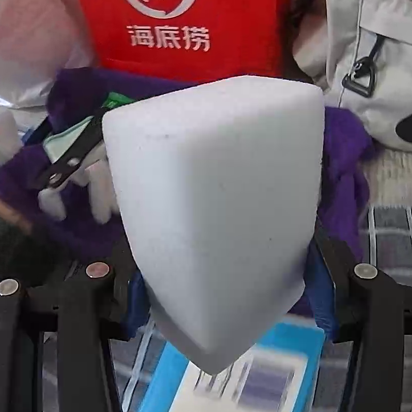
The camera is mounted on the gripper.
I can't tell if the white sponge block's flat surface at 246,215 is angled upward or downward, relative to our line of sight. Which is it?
down
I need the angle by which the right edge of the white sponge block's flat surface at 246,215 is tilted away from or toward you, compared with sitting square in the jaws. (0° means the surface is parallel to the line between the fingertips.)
39 deg away
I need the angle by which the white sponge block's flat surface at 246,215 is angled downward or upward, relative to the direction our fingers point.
1 deg up
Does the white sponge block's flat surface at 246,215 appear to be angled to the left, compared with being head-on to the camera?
no
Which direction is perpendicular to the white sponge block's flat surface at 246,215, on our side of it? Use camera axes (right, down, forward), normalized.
x=0.56, y=0.37, z=-0.74
